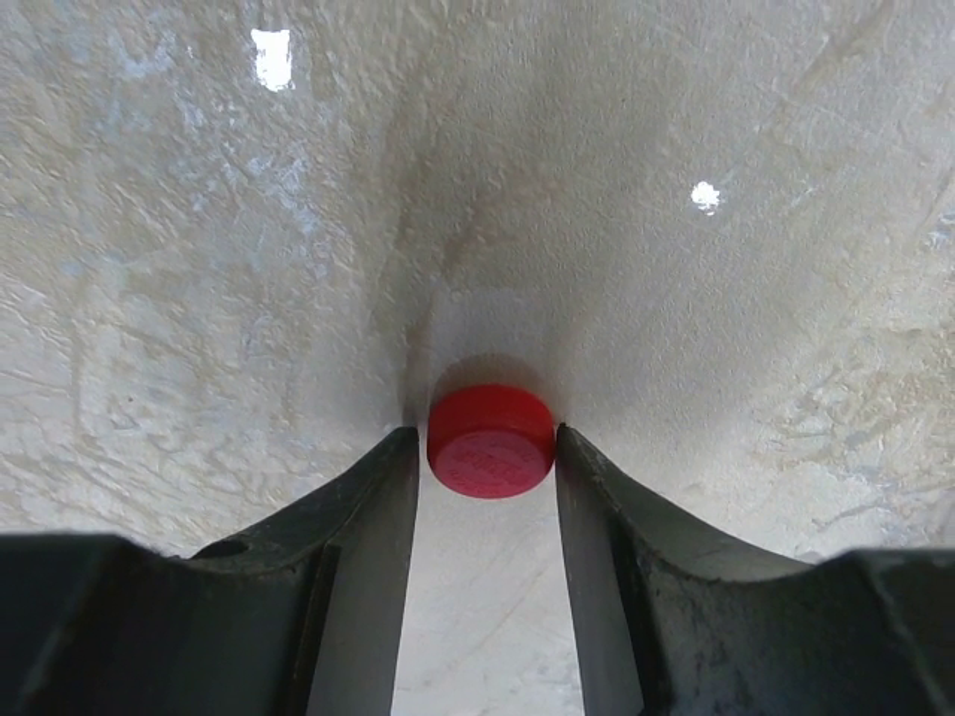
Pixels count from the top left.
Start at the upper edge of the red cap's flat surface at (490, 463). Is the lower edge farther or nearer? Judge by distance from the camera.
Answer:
Farther.
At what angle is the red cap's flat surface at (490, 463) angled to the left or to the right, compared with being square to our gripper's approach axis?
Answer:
1 degree to the right.
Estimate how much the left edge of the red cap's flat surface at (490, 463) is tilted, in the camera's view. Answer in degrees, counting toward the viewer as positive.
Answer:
2
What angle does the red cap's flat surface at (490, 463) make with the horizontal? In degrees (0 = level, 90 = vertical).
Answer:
1 degree.
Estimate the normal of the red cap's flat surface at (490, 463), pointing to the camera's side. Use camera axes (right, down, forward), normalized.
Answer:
[0.00, 0.67, -0.75]
